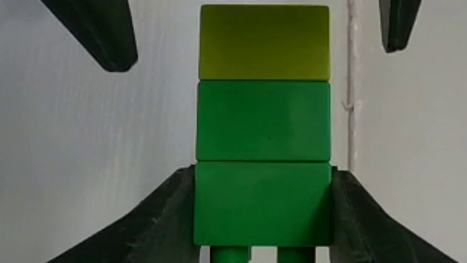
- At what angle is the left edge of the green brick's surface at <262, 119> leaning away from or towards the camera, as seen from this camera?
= away by 1°
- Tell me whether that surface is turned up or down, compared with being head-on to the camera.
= up
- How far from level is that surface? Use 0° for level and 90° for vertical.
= 23°
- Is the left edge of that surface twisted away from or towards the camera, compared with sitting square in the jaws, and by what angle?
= towards by 2°
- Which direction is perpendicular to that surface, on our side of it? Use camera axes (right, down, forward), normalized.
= [-0.07, -0.15, -0.99]
